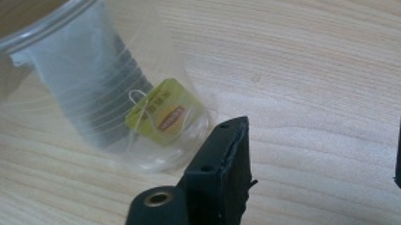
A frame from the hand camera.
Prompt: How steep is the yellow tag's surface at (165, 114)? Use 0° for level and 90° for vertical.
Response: 81 degrees.

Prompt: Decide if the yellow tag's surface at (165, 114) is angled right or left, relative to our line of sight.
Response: Right.

